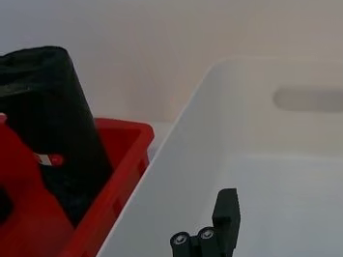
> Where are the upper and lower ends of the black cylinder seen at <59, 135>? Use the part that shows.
<25, 49> and <92, 218>
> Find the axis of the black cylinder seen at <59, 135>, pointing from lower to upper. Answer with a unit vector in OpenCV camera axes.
x=-0.17, y=-0.79, z=-0.59
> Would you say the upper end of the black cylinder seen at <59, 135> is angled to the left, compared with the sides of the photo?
Yes
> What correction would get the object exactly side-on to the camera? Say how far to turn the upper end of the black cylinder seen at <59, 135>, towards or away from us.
Turn it away from us by 34 degrees
